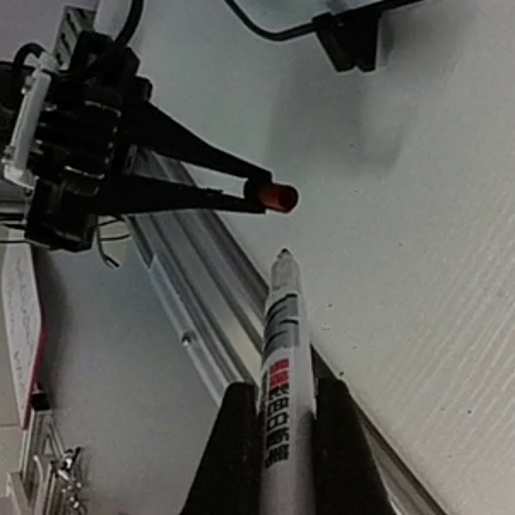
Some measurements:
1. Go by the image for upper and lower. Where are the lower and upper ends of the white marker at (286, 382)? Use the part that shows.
(288, 514) and (285, 250)
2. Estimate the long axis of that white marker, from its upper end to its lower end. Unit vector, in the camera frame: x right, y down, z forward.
x=-0.05, y=0.32, z=-0.95
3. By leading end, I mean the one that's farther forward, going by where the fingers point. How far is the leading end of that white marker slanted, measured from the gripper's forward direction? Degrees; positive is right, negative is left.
-1
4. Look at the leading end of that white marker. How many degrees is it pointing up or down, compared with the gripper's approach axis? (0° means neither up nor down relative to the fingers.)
Down by 23 deg.
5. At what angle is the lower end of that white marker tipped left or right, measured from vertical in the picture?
0 deg.
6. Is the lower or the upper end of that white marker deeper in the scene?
Upper.
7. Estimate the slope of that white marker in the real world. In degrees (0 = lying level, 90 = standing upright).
37 deg.
